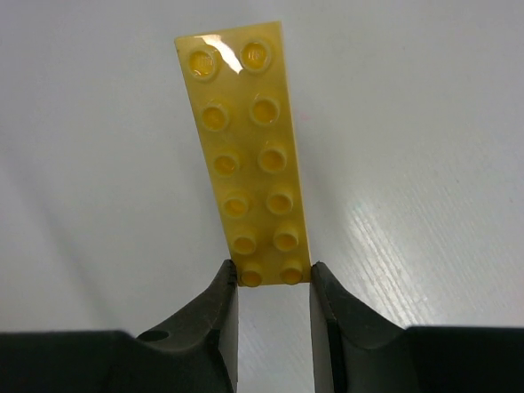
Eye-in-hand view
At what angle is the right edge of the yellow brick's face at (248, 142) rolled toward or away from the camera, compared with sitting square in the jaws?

Away from the camera by 1°.

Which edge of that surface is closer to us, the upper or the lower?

The upper edge.

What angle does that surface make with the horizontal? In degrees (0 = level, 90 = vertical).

25°.

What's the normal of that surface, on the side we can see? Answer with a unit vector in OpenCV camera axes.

x=-0.03, y=0.39, z=-0.92

